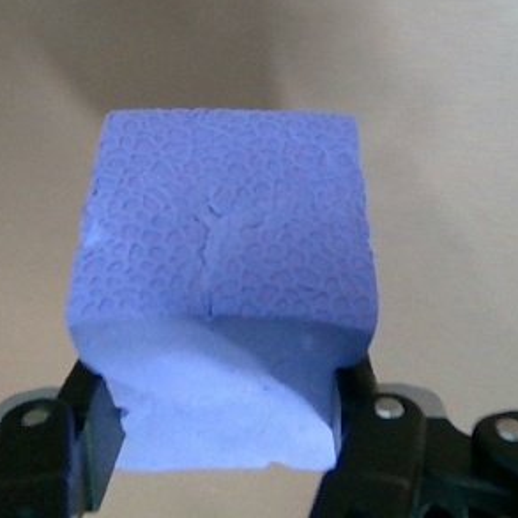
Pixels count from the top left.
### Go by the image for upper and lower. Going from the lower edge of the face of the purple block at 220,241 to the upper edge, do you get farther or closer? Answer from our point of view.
Farther

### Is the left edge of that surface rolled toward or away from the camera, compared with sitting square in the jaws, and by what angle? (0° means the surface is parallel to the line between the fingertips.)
1° toward

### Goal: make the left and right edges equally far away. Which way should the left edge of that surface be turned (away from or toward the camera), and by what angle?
Turn it 3° toward the camera

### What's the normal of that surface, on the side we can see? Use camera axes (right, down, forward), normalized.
[0.00, -0.60, -0.80]

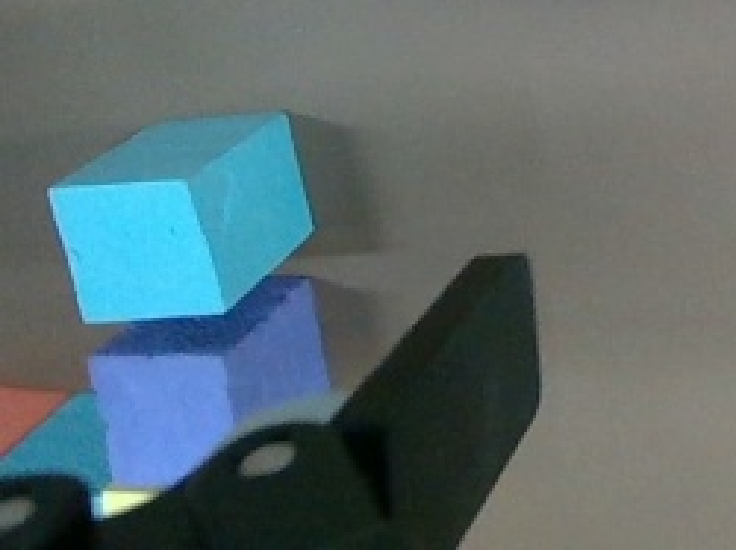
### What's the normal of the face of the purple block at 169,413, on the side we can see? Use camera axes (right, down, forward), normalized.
[-0.44, 0.45, -0.78]

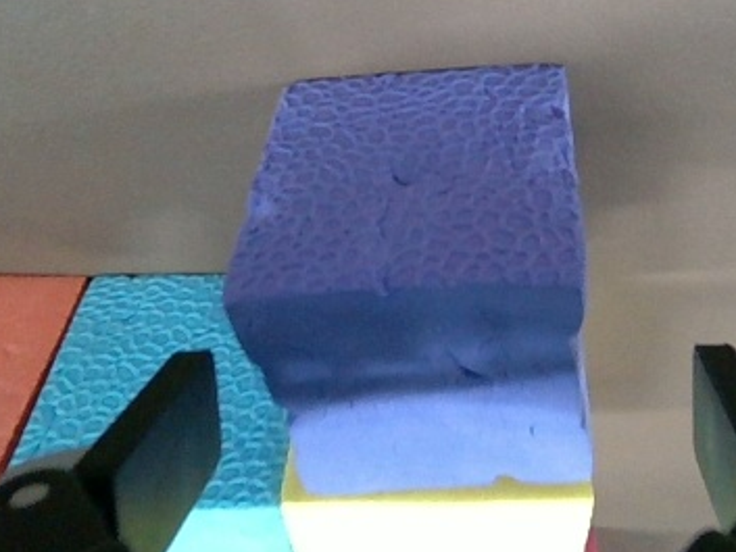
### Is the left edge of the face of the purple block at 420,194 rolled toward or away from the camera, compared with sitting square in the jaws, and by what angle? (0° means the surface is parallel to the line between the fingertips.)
2° away

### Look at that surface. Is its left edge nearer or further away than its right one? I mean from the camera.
Further away

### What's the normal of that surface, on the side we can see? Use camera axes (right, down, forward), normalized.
[-0.16, -0.65, -0.74]

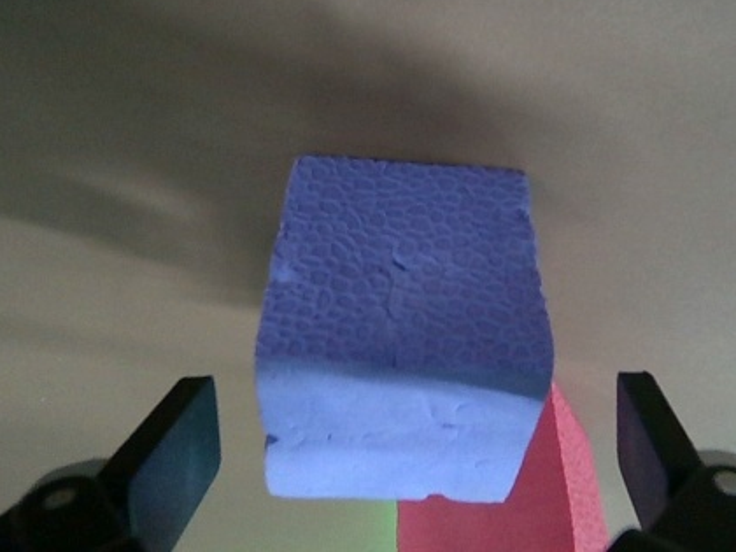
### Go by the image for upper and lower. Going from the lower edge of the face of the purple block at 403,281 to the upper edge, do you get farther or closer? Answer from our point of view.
Farther

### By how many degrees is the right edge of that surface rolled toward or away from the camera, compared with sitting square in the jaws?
8° away

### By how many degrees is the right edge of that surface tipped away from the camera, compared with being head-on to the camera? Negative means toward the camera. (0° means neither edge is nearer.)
4

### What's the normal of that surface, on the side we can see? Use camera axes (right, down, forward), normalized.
[0.02, -0.58, -0.82]

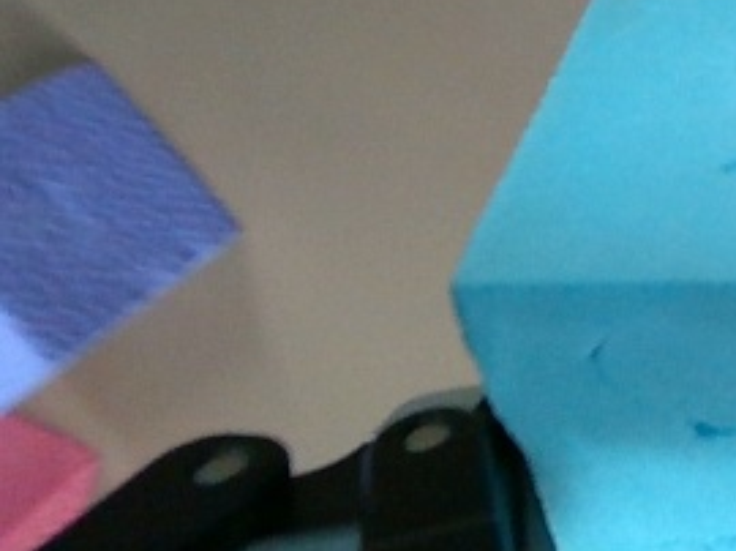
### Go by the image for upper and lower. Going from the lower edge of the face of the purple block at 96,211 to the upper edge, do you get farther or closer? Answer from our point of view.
Farther

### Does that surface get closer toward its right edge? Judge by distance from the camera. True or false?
False

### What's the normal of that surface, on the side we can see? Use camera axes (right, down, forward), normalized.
[0.53, -0.38, -0.75]

